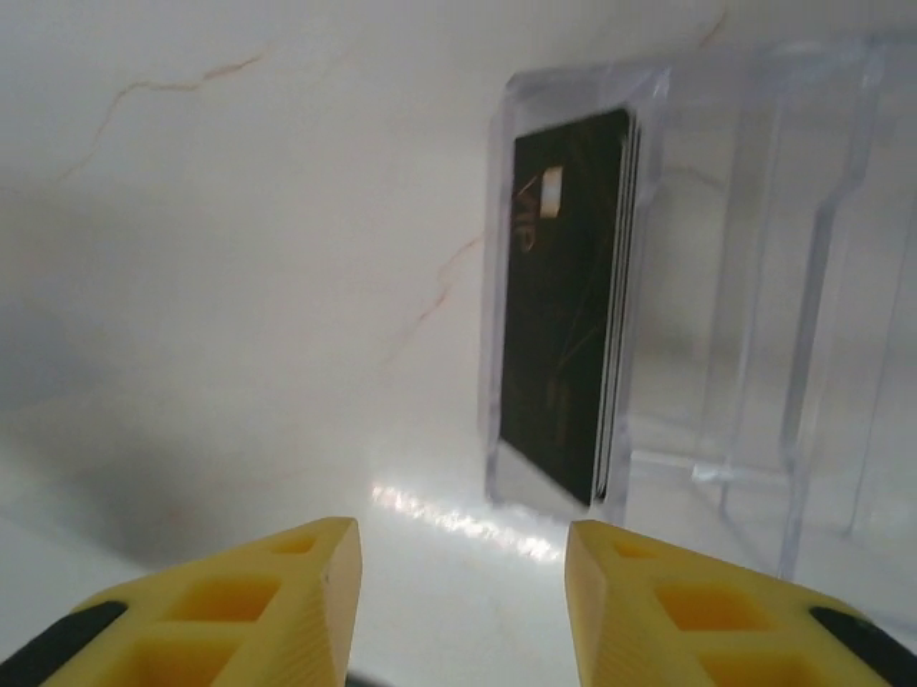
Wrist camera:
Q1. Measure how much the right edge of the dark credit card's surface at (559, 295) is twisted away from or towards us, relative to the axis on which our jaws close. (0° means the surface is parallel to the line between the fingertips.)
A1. 70° towards.

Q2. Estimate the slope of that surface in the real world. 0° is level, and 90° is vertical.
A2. 49°.

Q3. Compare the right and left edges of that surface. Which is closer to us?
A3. Right.

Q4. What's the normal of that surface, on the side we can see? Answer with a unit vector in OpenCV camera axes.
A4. [-0.94, 0.03, -0.34]

